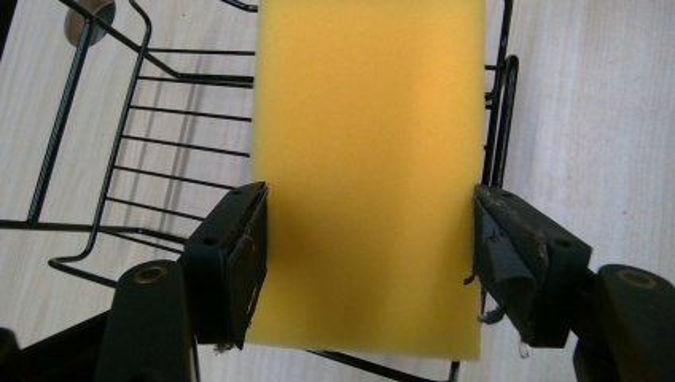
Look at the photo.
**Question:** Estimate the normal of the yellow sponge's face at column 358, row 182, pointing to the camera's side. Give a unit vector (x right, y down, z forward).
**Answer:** [-0.09, -0.07, -0.99]

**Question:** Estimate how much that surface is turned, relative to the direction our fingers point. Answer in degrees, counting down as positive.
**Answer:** -21

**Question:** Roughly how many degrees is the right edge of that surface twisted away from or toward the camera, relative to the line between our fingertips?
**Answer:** Toward the camera by 5°.

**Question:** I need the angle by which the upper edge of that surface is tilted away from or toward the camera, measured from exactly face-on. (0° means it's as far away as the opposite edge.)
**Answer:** Away from the camera by 5°.

